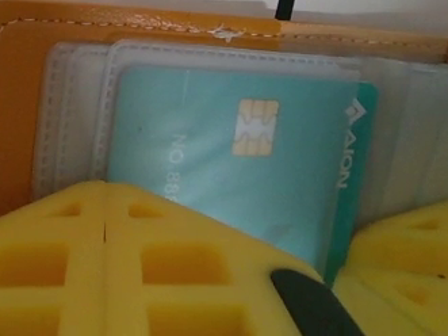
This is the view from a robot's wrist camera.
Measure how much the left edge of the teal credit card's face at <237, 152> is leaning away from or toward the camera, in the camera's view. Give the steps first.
Normal (right, down, forward): [0.45, 0.38, -0.81]
Result: toward by 31°
